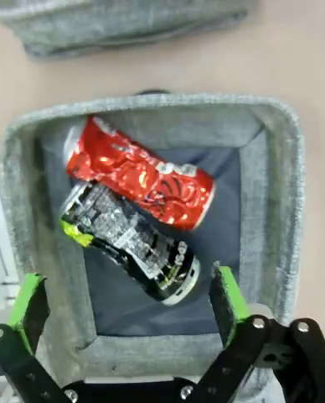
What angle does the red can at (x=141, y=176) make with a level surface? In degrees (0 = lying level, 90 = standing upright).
0 degrees
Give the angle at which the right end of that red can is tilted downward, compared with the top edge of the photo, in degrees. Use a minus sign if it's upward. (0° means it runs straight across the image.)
29
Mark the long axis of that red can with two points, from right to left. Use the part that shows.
(x=206, y=212) and (x=76, y=141)
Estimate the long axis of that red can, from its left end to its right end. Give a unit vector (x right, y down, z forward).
[0.87, 0.48, 0.12]
